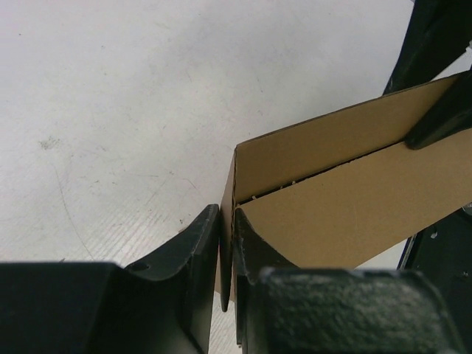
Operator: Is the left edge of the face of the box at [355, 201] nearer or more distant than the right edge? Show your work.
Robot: Normal (right, down, forward): (0.25, -0.14, -0.96)
Result: Nearer.
